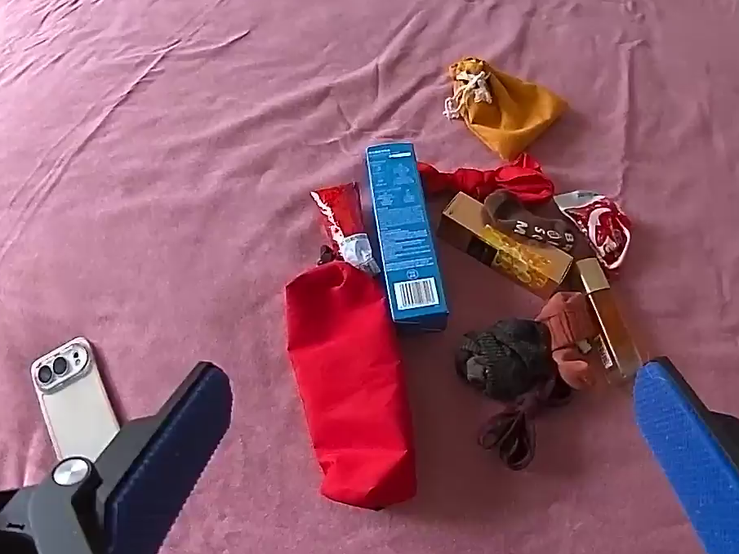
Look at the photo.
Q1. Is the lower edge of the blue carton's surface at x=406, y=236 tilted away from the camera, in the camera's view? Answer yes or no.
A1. no

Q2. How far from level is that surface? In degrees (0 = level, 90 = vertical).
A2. 6°

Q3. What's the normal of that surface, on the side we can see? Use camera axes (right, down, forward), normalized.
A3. (-0.08, -0.41, -0.91)

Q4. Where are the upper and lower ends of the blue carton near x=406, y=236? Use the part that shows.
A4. x=390, y=139 and x=423, y=332

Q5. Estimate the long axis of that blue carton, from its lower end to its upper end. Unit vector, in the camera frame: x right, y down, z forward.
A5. (-0.12, -0.90, 0.42)

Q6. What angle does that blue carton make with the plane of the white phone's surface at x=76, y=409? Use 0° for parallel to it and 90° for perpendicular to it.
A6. 0°

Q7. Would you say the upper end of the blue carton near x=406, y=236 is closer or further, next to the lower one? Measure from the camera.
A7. further

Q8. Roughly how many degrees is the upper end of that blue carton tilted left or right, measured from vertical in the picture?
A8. left by 10°

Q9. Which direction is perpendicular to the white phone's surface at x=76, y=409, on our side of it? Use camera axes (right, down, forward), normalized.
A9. (0.04, -0.42, -0.91)

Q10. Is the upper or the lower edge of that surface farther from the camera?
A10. the upper edge

